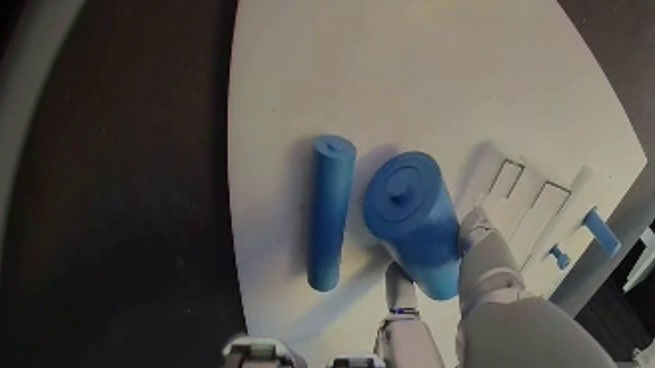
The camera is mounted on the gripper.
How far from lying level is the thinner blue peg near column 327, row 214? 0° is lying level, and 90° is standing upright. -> 1 deg
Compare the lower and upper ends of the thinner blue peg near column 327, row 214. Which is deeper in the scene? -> lower
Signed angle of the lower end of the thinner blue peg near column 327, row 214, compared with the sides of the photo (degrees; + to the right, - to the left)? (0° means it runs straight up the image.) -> -5
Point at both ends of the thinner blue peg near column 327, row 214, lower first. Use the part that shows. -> column 322, row 291 and column 336, row 136
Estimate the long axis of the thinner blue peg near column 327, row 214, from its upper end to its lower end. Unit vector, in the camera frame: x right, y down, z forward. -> [-0.10, 0.87, 0.48]
